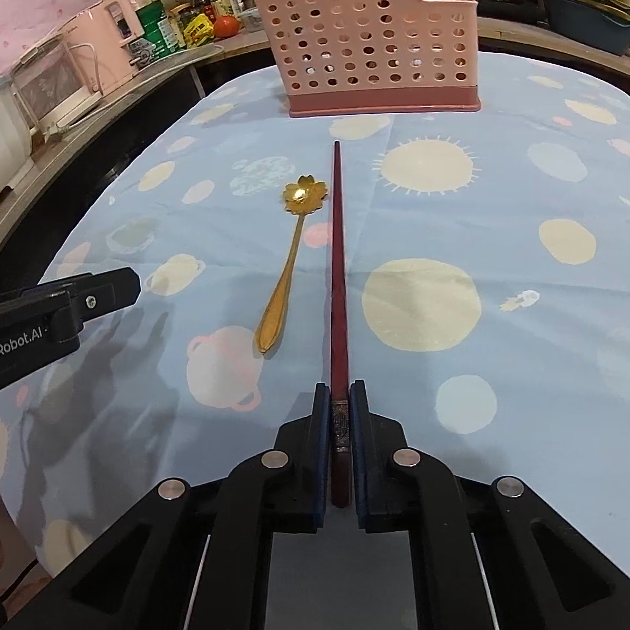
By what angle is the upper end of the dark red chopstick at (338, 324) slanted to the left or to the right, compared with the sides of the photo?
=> To the left by 1°.
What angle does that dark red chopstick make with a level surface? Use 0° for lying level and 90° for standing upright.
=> 3°.
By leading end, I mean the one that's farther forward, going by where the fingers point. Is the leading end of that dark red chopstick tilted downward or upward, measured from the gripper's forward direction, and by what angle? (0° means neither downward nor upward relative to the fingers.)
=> Upward by 39°.
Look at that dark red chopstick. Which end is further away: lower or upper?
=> The upper end.
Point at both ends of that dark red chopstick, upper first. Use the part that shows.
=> (336, 141) and (342, 507)
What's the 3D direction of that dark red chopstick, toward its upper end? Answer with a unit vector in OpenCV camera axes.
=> (0.03, -0.81, 0.59)
